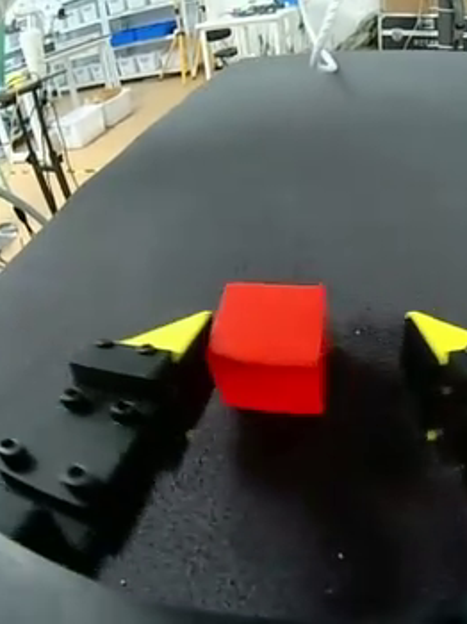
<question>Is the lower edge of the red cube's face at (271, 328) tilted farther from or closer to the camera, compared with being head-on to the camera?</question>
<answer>Closer</answer>
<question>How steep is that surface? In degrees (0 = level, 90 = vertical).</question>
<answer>2 deg</answer>
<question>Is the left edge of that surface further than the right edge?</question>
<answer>Yes</answer>
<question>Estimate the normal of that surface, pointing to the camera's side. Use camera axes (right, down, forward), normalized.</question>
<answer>[-0.18, -0.64, -0.74]</answer>
